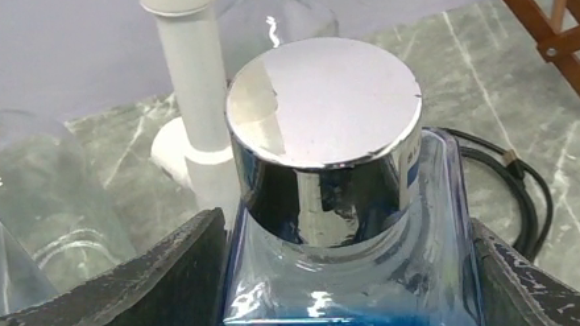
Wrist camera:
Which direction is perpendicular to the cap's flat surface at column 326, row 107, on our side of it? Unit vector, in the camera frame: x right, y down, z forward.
[-0.10, -0.60, -0.79]
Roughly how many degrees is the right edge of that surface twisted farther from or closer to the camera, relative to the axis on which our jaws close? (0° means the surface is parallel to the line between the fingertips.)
0°
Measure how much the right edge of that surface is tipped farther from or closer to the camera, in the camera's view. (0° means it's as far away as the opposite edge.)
4° closer to the camera
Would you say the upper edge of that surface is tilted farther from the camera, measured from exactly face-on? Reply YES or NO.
YES
